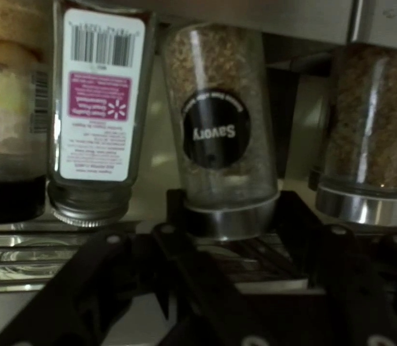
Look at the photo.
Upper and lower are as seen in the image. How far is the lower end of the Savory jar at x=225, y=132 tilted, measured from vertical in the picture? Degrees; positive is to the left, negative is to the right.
-7

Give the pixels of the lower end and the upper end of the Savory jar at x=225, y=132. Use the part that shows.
x=238, y=239 and x=212, y=18

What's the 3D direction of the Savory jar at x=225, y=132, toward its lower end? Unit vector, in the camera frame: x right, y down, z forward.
[0.13, 0.98, 0.12]

